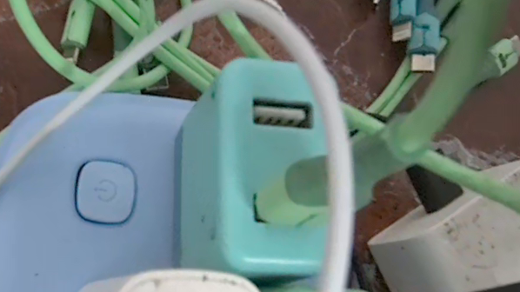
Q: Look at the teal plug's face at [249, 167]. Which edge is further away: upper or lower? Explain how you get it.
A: Normal (right, down, forward): (0.25, -0.26, -0.93)
Result: Upper
